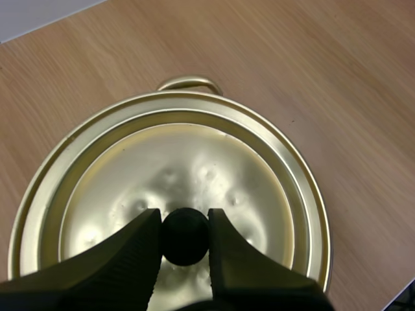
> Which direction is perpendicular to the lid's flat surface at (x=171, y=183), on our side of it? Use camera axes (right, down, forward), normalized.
[0.10, -0.18, -0.98]
